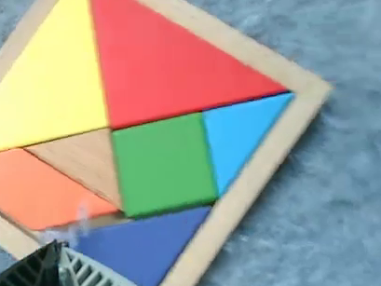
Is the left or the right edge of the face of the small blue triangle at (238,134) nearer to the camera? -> the left edge
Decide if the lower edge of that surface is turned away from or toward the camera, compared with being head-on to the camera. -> toward the camera
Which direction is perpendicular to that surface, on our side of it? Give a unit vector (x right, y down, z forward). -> x=0.11, y=-0.23, z=-0.97
